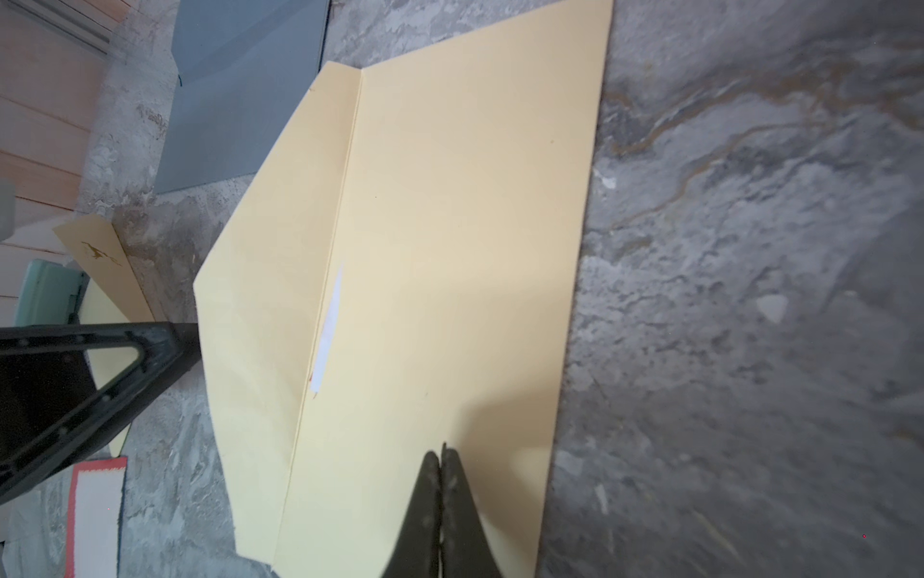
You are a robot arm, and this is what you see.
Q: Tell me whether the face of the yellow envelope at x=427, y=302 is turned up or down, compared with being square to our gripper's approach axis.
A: Up
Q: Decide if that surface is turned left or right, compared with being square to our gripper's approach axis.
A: Left
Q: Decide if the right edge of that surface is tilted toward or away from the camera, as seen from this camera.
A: Toward the camera
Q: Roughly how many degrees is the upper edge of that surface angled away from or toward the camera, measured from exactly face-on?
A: Away from the camera by 7°
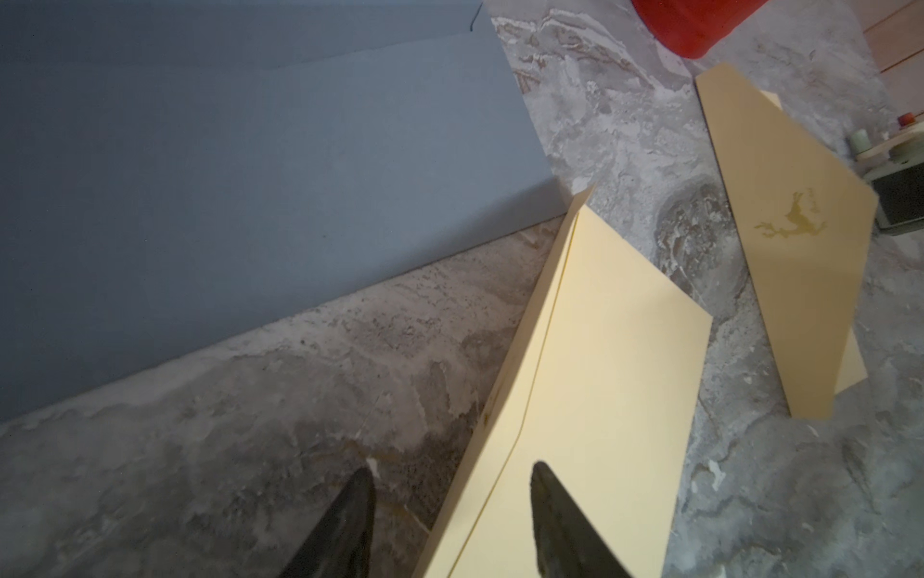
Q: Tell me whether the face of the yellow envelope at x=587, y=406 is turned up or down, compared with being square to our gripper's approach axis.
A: Up
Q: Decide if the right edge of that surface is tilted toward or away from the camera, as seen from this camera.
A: Away from the camera
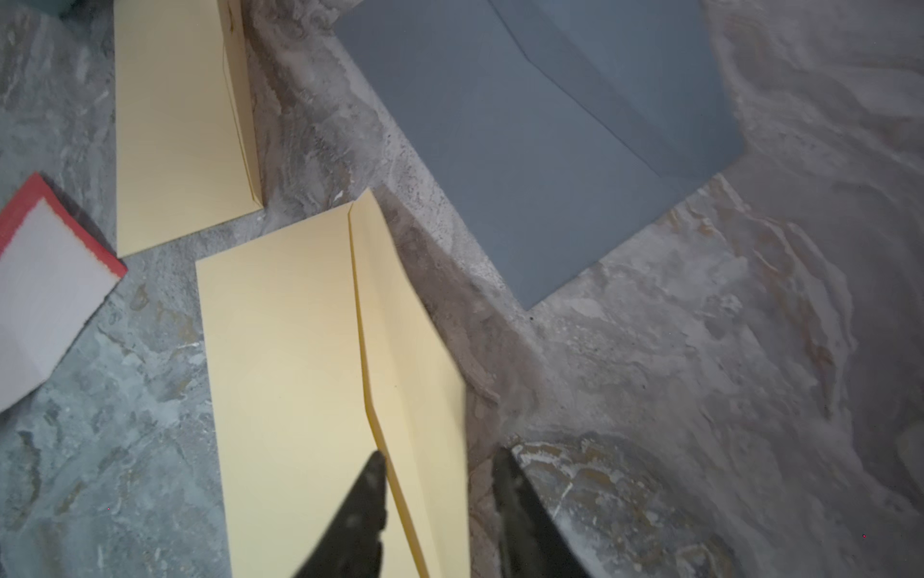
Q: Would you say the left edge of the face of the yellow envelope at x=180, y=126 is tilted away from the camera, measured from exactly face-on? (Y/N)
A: Y
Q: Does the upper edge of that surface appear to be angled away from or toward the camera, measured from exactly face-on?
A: Away from the camera
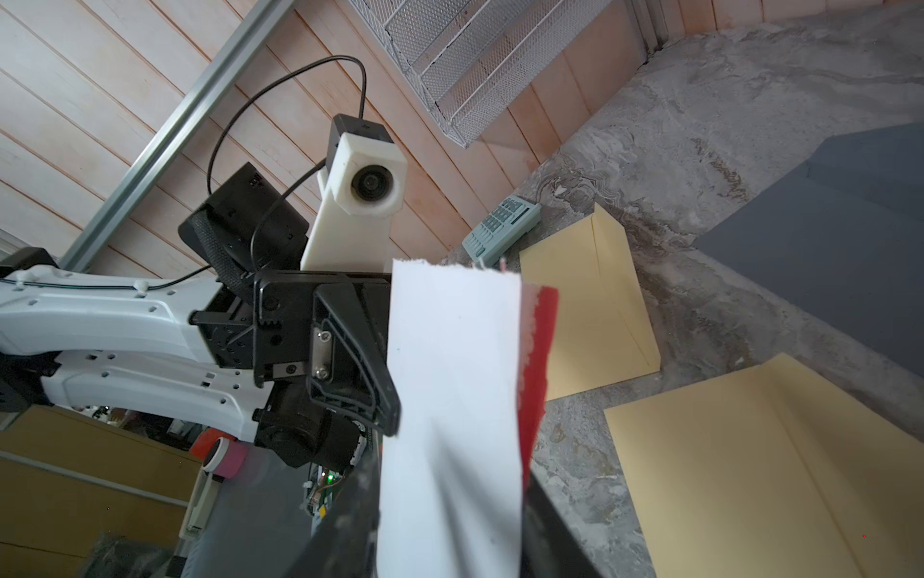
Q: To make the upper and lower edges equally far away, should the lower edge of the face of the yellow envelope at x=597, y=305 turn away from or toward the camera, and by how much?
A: Turn it away from the camera by 35°
